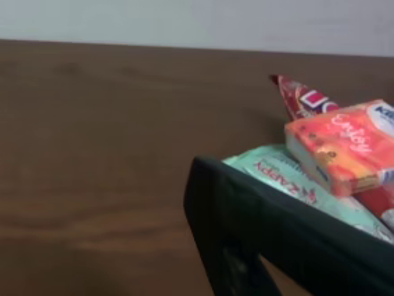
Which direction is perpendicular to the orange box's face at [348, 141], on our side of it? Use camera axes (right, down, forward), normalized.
(-0.03, -0.58, -0.81)
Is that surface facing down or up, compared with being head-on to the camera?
Up
